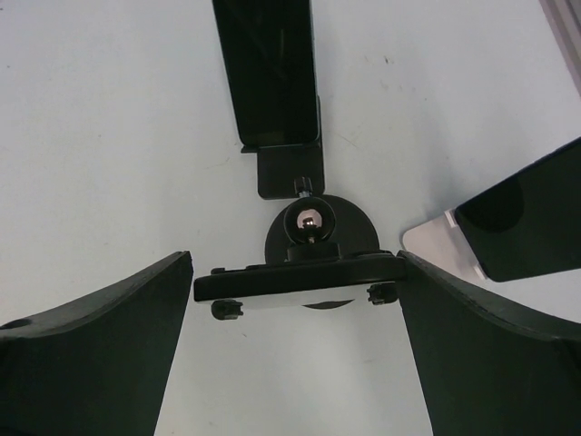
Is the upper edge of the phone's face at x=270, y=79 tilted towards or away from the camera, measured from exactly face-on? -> towards
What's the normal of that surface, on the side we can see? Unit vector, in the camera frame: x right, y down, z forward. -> x=-0.04, y=0.57, z=-0.82
